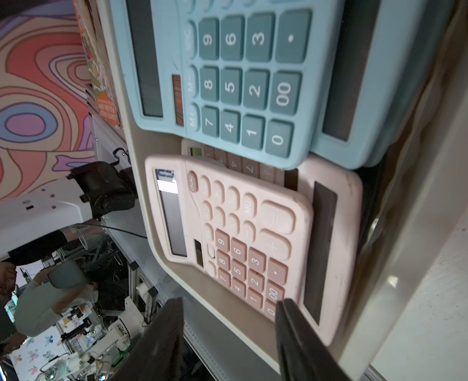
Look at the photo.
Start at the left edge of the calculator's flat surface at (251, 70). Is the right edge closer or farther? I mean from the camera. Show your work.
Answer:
Normal (right, down, forward): x=-0.61, y=0.37, z=-0.70
Result: closer
